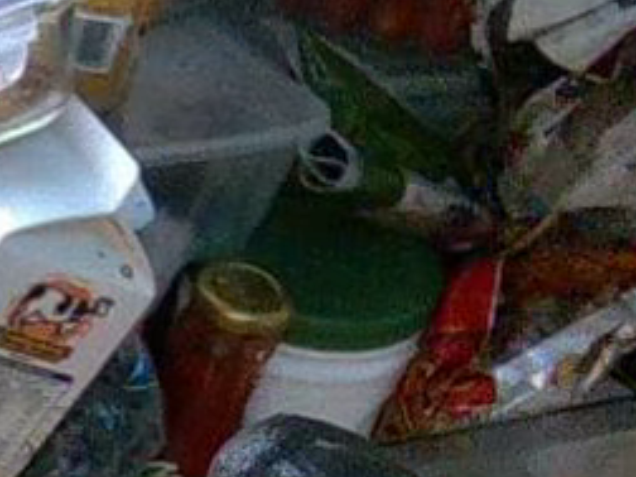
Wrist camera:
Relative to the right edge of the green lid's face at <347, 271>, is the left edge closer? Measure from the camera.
yes
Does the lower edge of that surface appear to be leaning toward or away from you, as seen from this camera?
toward
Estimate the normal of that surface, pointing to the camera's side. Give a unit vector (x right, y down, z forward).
[0.39, -0.69, -0.61]
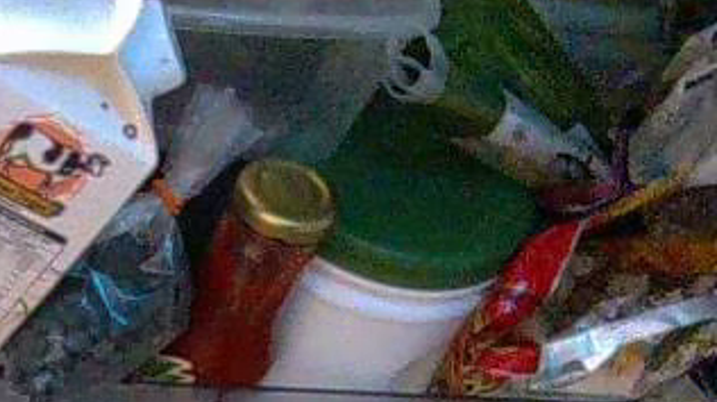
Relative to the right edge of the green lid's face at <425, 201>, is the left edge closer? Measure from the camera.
yes
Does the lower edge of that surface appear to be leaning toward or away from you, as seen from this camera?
toward
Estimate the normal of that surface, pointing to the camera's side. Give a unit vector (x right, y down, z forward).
[0.36, -0.65, -0.67]
